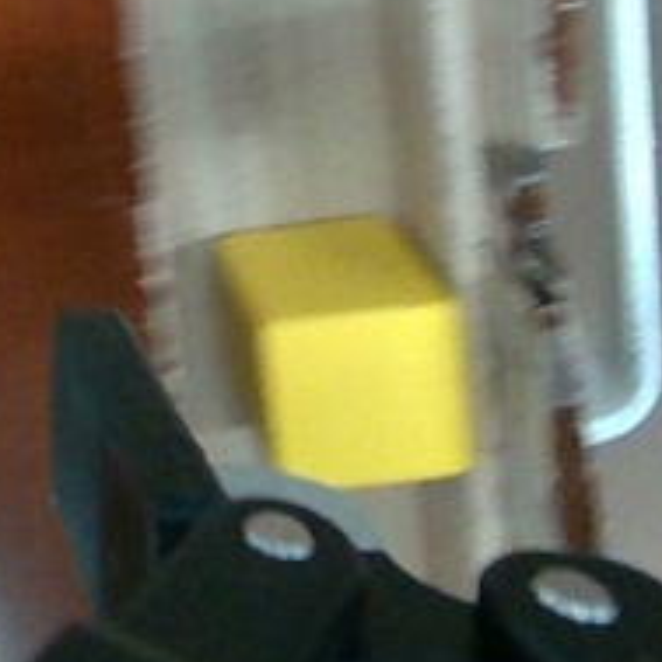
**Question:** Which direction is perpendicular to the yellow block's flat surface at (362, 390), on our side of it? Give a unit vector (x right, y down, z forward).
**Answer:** [0.22, 0.49, -0.85]

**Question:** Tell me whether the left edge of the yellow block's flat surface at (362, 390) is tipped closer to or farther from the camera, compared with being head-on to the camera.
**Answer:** Closer

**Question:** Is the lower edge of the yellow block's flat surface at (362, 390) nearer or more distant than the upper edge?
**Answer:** More distant

